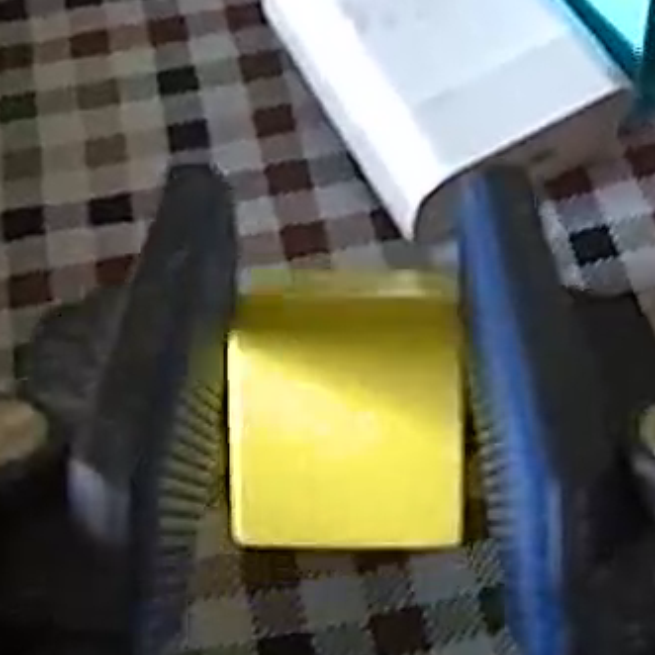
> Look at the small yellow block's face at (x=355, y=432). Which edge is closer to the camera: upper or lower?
upper
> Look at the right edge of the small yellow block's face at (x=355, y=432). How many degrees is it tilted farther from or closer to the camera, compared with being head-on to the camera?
4° closer
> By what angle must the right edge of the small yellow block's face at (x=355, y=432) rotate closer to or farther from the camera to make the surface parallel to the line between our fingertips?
turn it 5° farther from the camera
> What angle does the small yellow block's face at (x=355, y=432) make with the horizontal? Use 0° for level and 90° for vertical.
38°
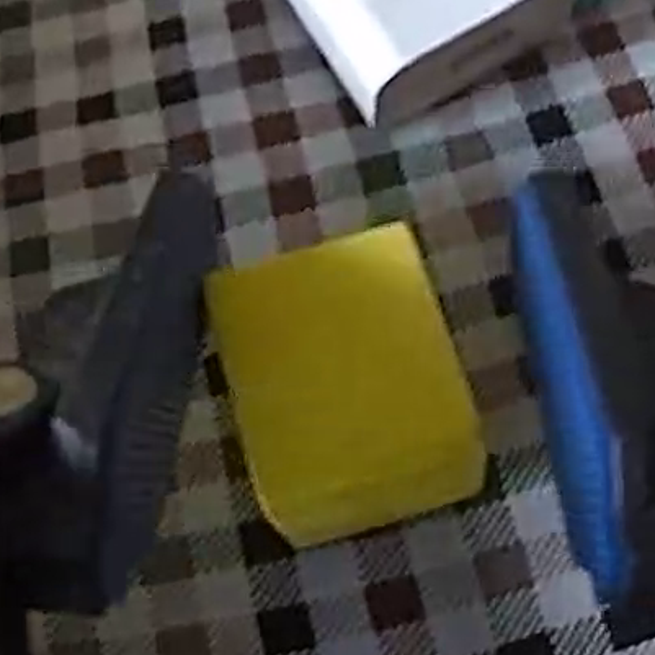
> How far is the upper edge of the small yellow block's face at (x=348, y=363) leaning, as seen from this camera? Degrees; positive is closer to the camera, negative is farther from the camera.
-12
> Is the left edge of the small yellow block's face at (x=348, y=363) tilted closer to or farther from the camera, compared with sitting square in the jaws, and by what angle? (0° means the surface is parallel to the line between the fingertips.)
4° farther
